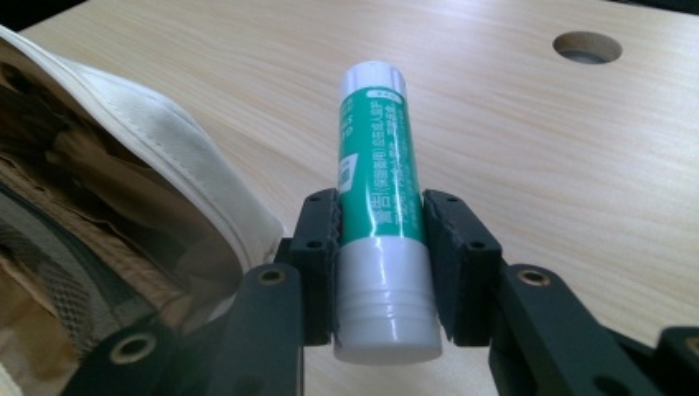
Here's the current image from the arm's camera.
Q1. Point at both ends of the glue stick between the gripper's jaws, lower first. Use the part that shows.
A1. 388,363 and 373,61

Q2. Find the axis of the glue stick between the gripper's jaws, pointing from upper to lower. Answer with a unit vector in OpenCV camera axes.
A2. [0.00, 0.84, -0.54]

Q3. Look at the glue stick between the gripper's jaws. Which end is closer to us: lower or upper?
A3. lower

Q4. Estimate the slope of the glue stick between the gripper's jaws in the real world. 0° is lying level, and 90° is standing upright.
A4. 5°

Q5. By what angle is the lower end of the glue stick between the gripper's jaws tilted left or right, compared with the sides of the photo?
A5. 3° right

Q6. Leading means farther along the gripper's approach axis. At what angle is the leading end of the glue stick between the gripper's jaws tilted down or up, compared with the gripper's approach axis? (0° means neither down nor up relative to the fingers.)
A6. 39° up

